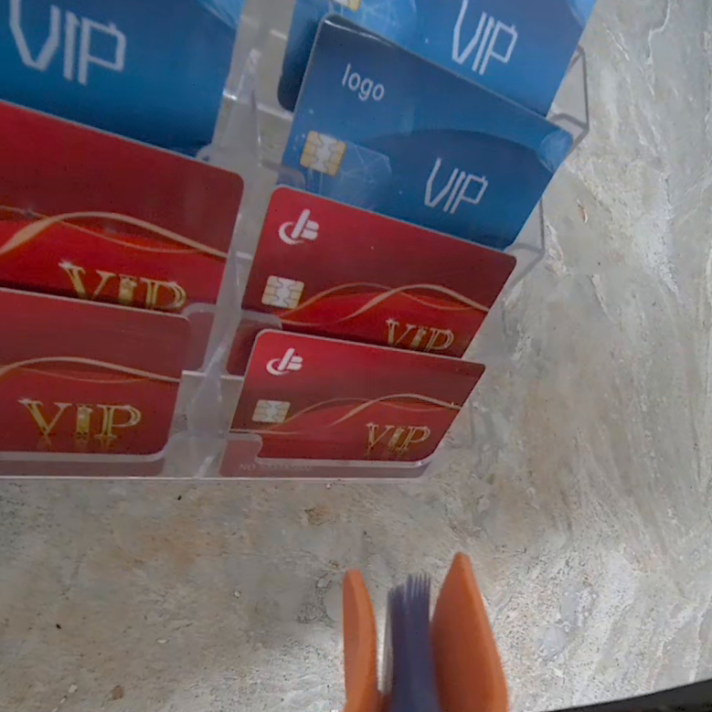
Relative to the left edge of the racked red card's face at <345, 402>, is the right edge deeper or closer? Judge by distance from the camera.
Deeper
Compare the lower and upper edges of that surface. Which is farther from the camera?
Lower
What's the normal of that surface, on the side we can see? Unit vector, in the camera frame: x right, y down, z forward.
x=0.36, y=0.61, z=-0.70
